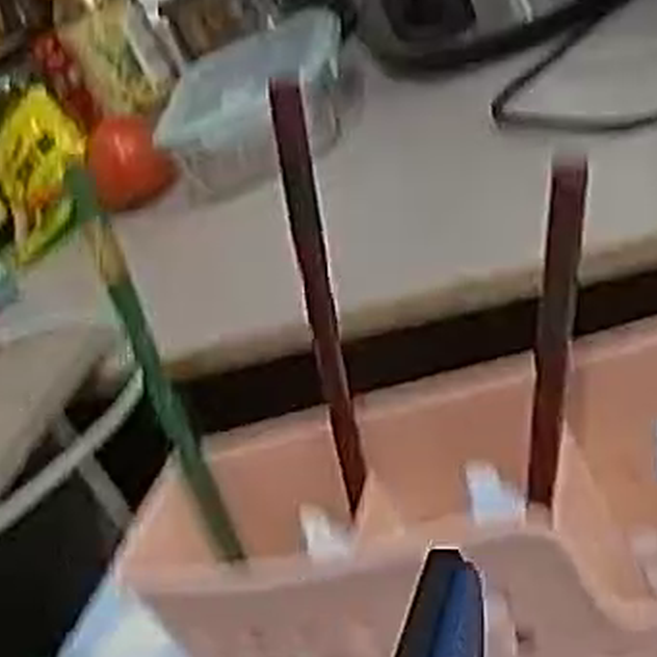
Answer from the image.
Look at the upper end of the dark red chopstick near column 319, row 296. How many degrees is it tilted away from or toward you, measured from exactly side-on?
24 degrees toward.

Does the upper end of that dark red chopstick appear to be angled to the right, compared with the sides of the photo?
No.

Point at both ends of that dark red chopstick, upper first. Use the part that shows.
column 282, row 77 and column 363, row 514

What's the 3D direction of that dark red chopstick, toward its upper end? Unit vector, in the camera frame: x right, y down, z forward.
[-0.17, -0.89, -0.41]

